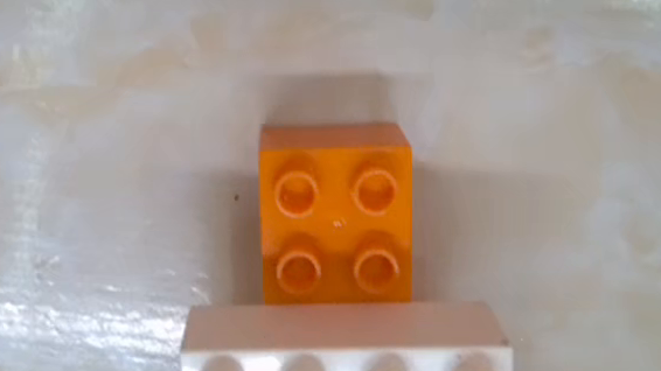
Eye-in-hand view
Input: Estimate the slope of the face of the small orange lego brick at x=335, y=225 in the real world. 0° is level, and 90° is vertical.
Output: 5°.
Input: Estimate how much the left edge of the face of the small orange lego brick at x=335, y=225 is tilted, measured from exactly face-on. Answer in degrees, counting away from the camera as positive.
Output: -7
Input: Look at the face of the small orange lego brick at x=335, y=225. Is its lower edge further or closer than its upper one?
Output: Further.
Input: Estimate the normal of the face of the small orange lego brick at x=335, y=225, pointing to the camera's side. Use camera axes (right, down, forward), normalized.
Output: x=0.11, y=0.19, z=-0.98
